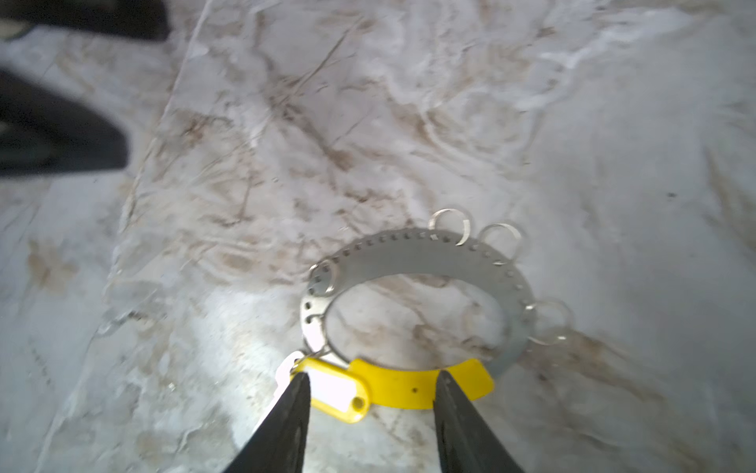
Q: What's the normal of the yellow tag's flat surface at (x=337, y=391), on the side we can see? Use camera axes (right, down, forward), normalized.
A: [-0.17, -0.30, -0.94]
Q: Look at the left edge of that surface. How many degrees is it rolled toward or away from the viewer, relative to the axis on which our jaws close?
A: 12 deg away from the viewer
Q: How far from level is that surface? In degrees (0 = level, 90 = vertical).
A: 5 deg
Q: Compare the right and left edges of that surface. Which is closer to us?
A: the right edge
